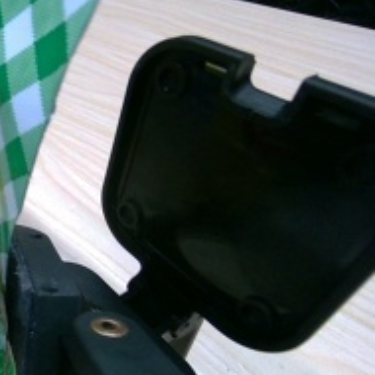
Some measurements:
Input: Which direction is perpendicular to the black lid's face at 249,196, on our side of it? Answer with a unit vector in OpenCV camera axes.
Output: x=-0.63, y=0.30, z=-0.71
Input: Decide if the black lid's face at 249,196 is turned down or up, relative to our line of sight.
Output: down
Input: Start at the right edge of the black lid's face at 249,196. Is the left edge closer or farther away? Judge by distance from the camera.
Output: farther away
